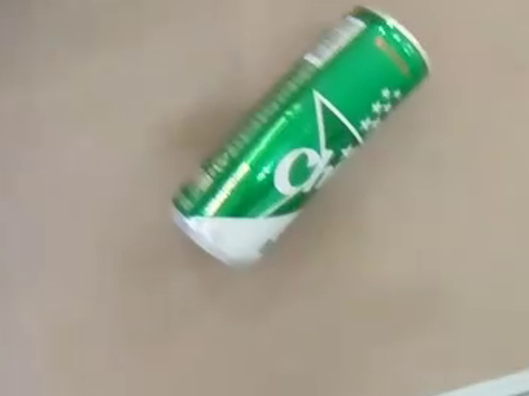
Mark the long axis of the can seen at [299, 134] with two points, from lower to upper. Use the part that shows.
[205, 251] and [402, 25]
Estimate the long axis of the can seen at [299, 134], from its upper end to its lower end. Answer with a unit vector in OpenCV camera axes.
(-0.62, 0.78, 0.04)
